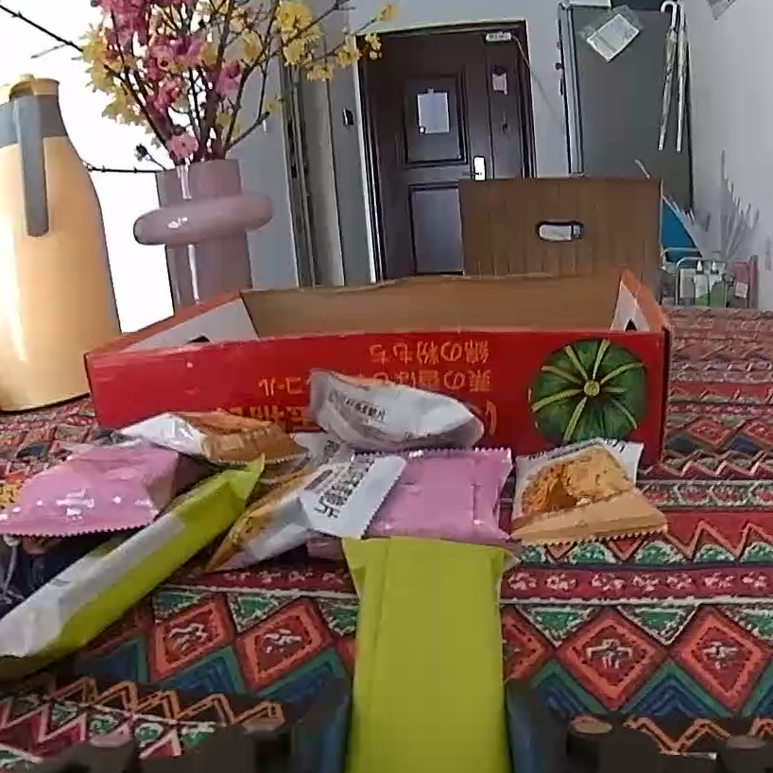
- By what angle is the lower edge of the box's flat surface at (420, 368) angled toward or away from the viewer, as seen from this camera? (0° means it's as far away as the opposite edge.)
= 16° away
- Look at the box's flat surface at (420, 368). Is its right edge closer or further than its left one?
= closer
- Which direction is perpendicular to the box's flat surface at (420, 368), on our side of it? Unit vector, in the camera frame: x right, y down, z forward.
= [-0.23, 0.30, -0.93]
